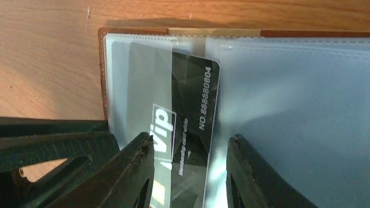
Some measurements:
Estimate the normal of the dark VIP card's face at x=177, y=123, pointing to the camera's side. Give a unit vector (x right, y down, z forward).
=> [-0.64, 0.24, -0.73]
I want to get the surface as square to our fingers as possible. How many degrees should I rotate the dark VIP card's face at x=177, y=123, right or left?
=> Turn it 39 deg right.
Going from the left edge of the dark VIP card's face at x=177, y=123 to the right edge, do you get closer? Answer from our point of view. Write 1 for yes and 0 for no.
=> 1
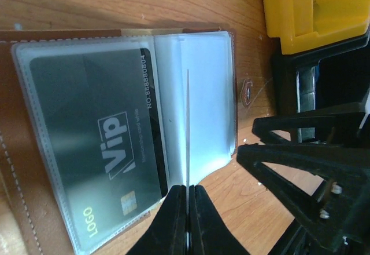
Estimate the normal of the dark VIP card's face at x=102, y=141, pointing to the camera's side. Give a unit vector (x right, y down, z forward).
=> [0.72, 0.17, -0.67]
